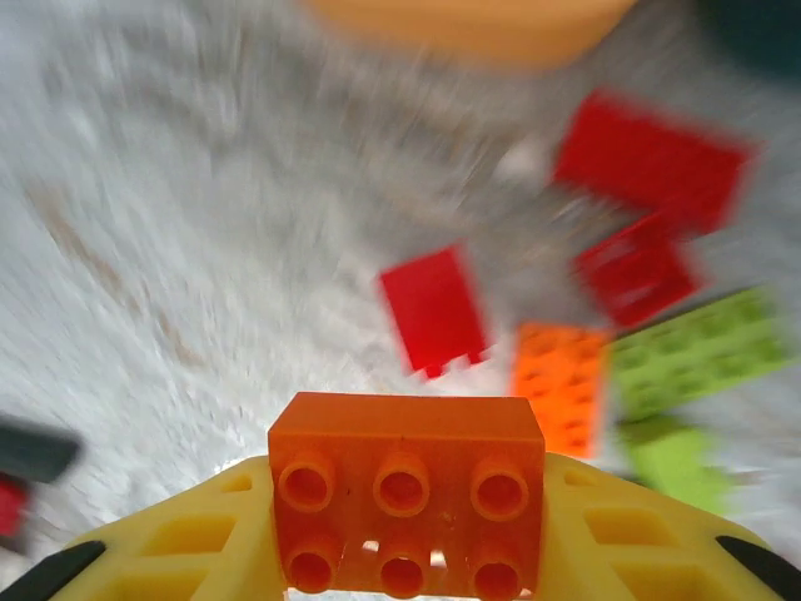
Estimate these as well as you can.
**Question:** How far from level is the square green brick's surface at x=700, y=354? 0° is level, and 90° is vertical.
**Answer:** 1 degree.

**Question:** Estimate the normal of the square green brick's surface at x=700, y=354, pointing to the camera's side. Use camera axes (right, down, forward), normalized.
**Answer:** x=-0.12, y=-0.04, z=-0.99

